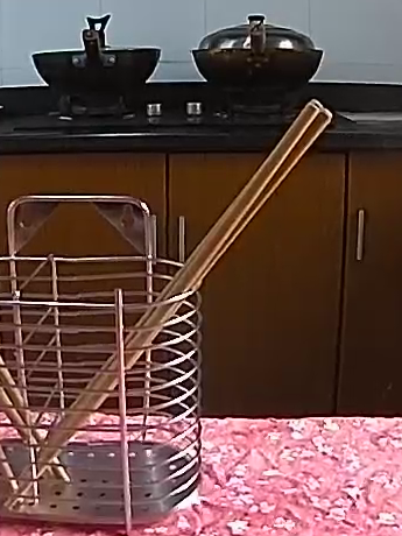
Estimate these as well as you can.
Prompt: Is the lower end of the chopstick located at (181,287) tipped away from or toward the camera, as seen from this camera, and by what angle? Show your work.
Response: Ends: lower (36,467); upper (324,105)
Axis, upper to lower (right, down, forward): [-0.62, 0.78, 0.07]
Result: 7 degrees away.

